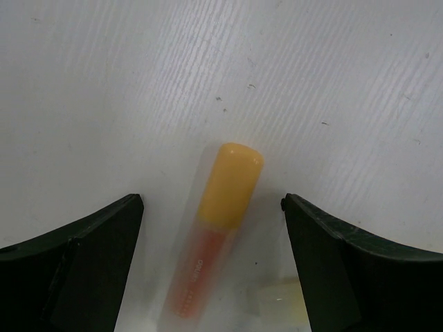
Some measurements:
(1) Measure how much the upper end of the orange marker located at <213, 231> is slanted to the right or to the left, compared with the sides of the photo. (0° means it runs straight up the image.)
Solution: 21° right
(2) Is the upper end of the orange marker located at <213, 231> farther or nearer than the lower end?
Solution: Nearer
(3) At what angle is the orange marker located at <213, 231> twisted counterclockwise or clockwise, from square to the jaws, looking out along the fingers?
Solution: 23° CW
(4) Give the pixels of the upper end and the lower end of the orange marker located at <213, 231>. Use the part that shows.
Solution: <245, 146> and <175, 328>
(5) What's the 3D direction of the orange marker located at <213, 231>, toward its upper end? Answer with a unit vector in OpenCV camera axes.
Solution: x=0.33, y=-0.90, z=-0.28
